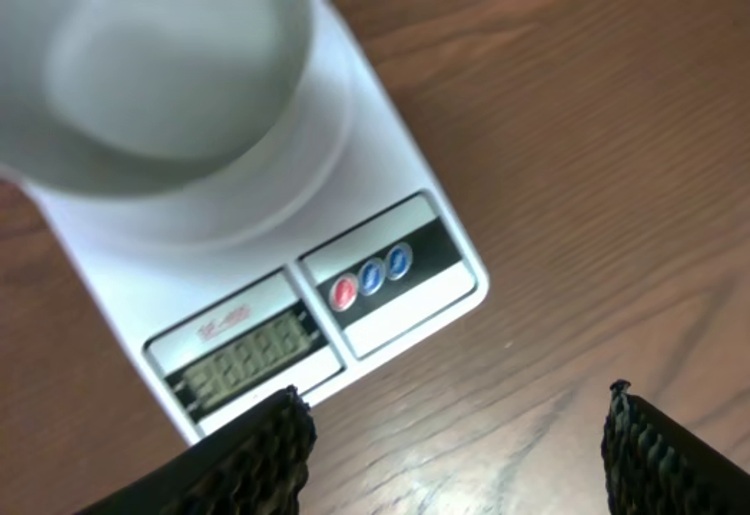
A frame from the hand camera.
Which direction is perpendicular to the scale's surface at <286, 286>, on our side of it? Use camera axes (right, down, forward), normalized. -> [0.02, -0.02, -1.00]
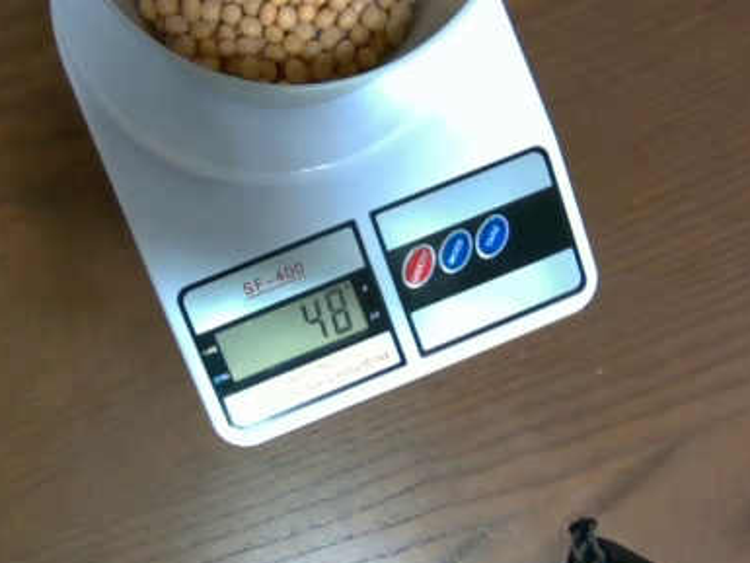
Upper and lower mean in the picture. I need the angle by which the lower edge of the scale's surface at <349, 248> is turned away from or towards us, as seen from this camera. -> towards us by 4 deg
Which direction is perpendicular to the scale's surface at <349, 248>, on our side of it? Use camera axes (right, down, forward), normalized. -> [0.25, -0.01, -0.97]
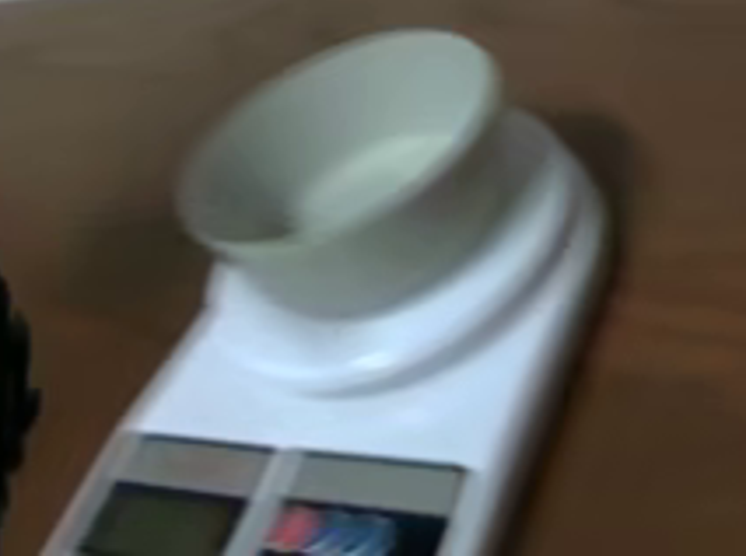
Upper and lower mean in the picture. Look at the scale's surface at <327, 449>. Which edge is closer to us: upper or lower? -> the lower edge
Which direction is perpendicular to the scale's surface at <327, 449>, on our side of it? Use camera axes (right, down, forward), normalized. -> [-0.45, -0.64, -0.63]
